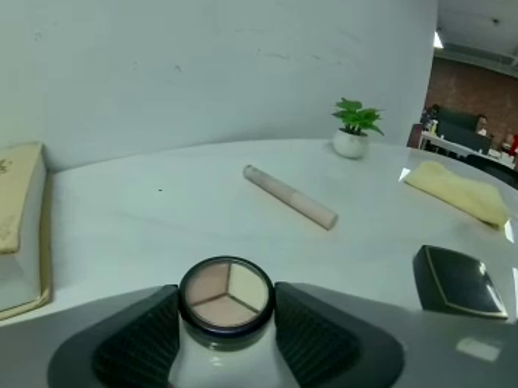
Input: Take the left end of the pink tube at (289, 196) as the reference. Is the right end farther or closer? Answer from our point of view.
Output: closer
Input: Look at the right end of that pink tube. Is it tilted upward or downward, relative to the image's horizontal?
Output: down
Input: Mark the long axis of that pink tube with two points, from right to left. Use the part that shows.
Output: (335, 224) and (243, 169)
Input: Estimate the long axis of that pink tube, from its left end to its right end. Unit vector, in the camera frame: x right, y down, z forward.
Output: (0.65, 0.44, -0.62)
